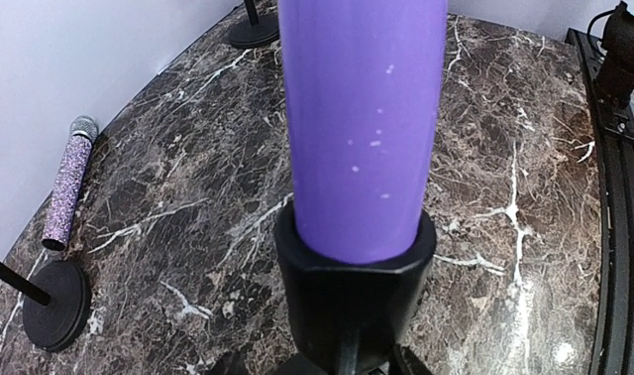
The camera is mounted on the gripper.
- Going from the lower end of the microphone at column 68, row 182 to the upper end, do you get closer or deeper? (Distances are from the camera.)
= Deeper.
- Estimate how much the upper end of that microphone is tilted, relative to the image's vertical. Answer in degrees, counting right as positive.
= 15
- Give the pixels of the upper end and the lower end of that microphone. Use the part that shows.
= column 89, row 117 and column 53, row 250
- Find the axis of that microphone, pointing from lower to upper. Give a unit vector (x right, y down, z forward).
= (-0.22, -0.78, 0.58)
